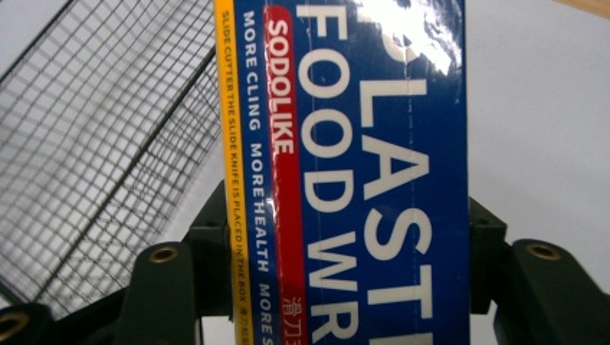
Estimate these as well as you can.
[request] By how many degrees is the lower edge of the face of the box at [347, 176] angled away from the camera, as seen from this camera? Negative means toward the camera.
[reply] 6
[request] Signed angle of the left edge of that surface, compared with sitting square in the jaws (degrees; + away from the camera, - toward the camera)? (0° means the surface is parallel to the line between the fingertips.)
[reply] -1
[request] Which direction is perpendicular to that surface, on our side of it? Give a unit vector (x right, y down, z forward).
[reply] [0.03, 0.09, -1.00]
